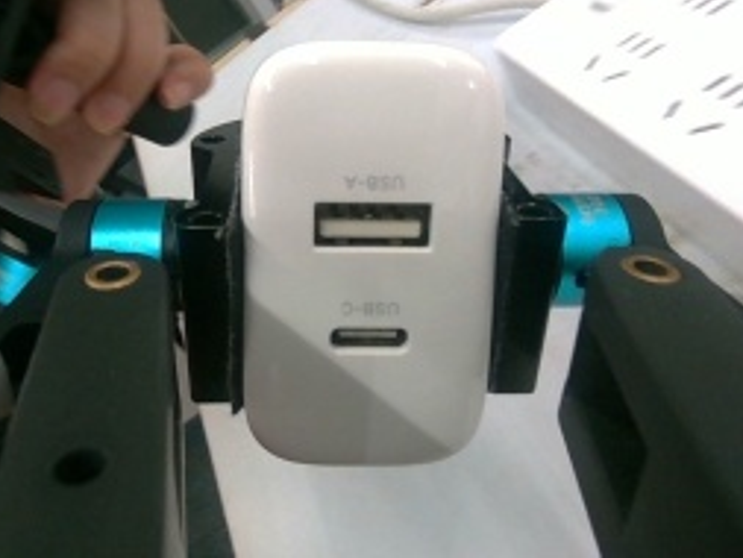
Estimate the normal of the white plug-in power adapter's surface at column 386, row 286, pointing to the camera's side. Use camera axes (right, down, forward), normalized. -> x=0.09, y=0.34, z=-0.93
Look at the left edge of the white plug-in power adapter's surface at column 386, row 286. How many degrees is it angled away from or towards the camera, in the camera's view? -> Towards the camera by 7°.
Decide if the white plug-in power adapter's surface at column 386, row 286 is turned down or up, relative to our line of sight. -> Down.
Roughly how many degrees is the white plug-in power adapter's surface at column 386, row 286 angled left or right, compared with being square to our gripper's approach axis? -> Left by 2°.
